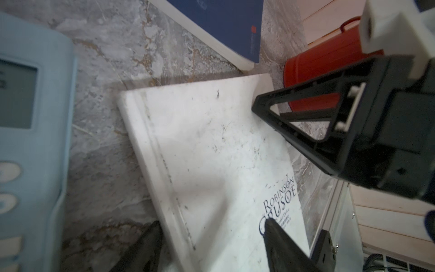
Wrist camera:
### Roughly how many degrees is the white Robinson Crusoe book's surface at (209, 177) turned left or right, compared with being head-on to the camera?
right by 38 degrees

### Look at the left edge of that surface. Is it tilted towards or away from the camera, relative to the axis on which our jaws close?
towards

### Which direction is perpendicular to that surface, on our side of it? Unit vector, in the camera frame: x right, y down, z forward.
[0.65, -0.12, -0.75]

